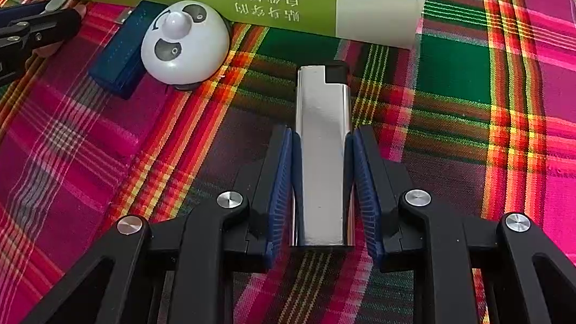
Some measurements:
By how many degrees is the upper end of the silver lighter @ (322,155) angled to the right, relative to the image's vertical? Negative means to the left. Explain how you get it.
Ends: upper (321,62); lower (322,247)
Result: 0

